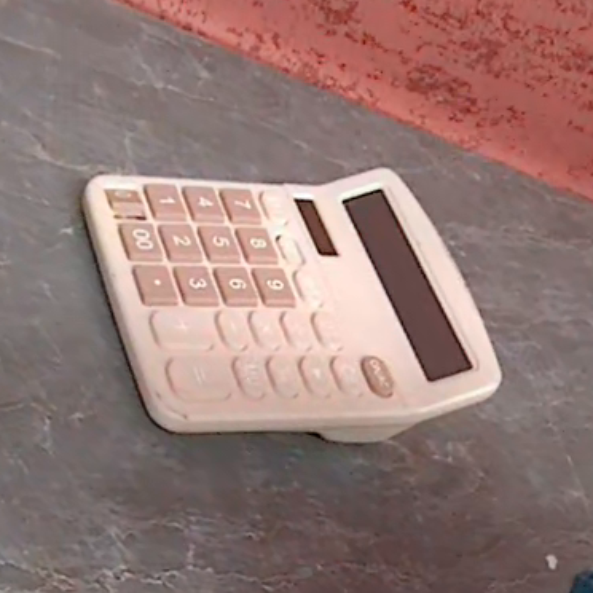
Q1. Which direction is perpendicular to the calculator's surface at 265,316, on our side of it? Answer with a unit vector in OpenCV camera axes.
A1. x=0.39, y=-0.68, z=-0.62

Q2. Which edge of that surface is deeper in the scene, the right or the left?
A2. The right edge

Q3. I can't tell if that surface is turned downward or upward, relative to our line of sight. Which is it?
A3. Upward

